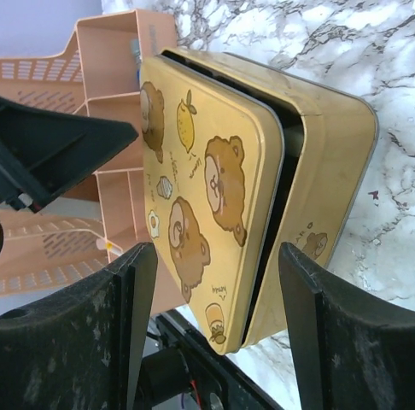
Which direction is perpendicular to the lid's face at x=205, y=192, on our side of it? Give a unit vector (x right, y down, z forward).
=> (-0.88, 0.17, -0.44)
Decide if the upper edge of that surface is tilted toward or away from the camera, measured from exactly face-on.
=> toward the camera
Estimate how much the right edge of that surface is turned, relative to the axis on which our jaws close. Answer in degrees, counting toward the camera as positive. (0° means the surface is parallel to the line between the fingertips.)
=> 58
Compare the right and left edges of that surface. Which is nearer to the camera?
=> the right edge
